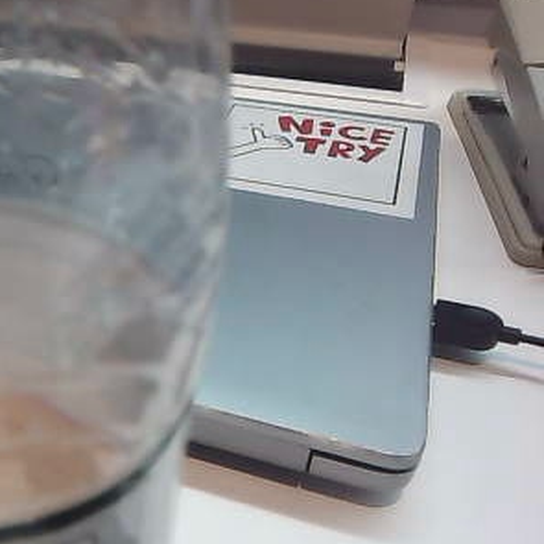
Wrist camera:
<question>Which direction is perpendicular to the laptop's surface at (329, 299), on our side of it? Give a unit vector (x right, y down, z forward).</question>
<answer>(0.16, -0.83, -0.54)</answer>
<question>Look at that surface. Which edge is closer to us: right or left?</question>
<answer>the left edge</answer>
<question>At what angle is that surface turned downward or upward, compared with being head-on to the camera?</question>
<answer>upward by 55 deg</answer>
